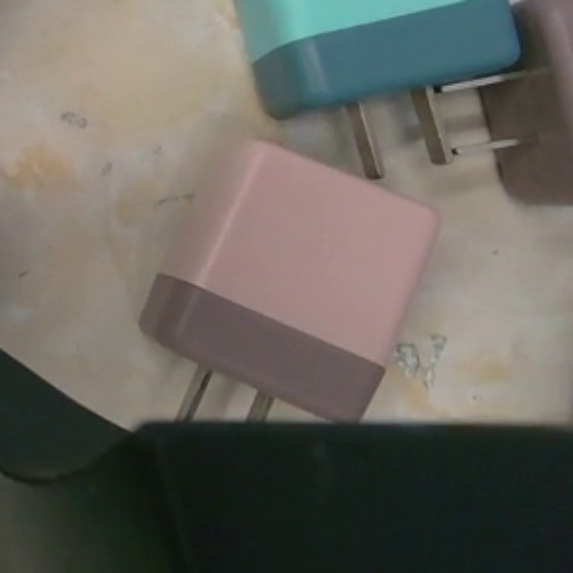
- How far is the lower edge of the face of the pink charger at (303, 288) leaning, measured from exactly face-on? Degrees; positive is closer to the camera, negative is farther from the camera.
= 0
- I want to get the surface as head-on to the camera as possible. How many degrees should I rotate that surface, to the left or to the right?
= turn it to the left by 21 degrees
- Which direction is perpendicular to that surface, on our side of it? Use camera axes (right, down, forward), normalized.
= (0.34, -0.01, -0.94)
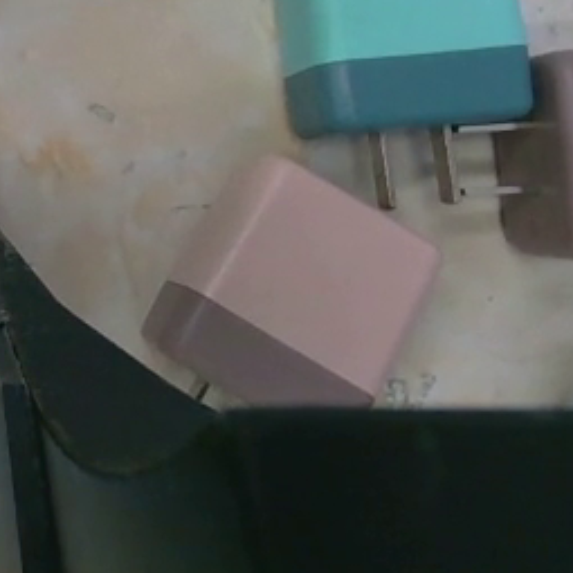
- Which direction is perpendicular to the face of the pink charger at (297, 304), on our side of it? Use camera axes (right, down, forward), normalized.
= (0.34, 0.00, -0.94)
